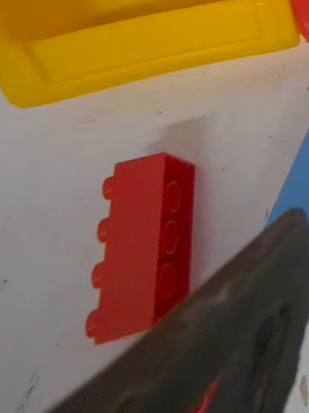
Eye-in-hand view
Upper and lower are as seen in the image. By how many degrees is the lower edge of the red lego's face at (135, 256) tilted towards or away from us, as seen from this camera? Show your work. Normal (right, down, forward): [-0.45, -0.15, -0.88]
Result: Towards by 6 degrees.
